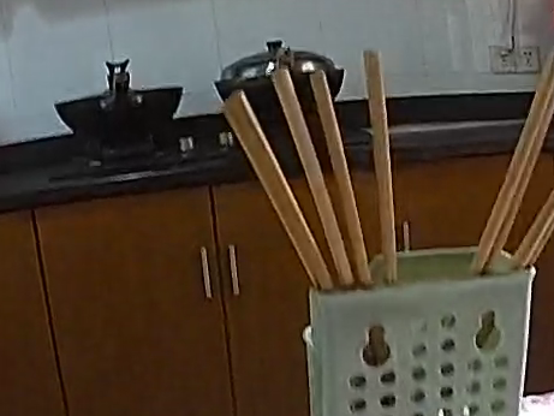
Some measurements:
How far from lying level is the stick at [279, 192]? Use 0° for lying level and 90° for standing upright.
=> 62°.
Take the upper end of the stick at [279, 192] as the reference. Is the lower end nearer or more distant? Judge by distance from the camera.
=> More distant.
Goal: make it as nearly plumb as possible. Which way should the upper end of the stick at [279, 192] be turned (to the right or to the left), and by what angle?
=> Turn it 20° to the right.
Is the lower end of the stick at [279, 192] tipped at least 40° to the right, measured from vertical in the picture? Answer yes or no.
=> No.
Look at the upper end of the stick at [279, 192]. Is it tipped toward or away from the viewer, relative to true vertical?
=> Toward the viewer.
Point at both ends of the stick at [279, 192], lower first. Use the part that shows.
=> [326, 291] and [229, 95]
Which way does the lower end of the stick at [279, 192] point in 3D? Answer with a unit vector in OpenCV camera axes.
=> (0.40, 0.80, 0.44)
